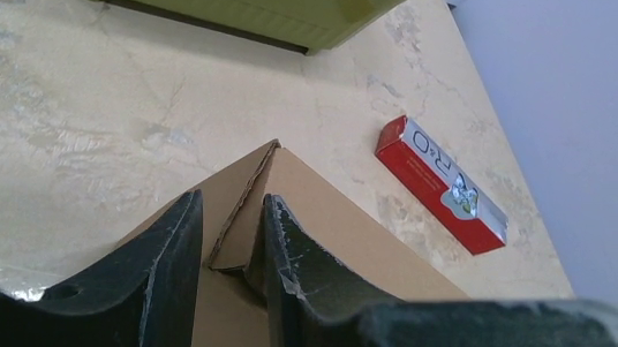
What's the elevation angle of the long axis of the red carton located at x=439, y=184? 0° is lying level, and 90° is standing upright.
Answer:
0°
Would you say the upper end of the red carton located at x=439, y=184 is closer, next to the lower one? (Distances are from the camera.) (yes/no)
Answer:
yes
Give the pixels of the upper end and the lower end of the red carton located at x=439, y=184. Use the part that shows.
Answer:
x=384, y=126 and x=500, y=248
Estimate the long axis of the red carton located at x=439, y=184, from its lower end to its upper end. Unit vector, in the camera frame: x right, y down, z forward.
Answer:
(-0.68, -0.67, -0.29)
